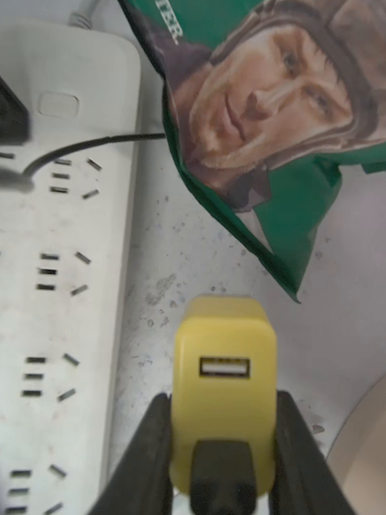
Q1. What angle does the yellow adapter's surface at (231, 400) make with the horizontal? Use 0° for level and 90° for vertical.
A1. 10 degrees

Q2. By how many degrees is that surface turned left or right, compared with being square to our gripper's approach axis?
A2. 1 degree right

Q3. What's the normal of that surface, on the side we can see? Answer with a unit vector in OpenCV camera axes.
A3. x=-0.09, y=-0.01, z=-1.00

